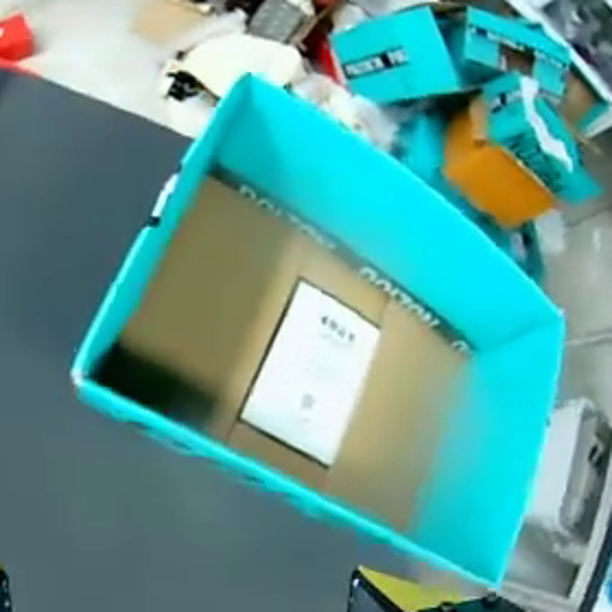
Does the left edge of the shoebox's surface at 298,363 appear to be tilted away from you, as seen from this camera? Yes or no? no
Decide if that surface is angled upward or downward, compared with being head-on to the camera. up
